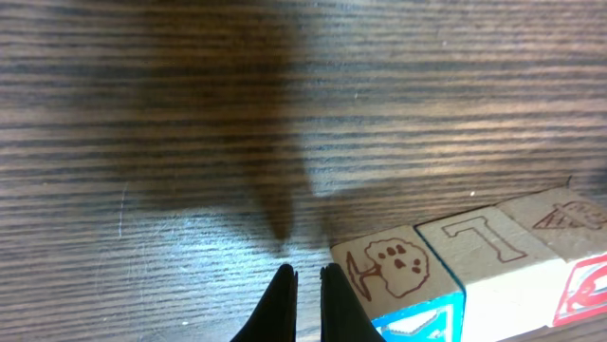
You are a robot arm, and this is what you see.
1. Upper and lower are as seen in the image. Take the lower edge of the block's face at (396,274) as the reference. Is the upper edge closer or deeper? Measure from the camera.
deeper
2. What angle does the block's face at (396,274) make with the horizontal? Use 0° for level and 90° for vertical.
86°
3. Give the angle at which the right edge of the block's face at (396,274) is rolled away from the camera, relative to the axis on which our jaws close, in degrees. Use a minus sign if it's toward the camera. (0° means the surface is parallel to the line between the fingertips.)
-10
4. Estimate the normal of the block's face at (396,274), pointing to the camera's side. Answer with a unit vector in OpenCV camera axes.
x=-0.18, y=-0.83, z=-0.53
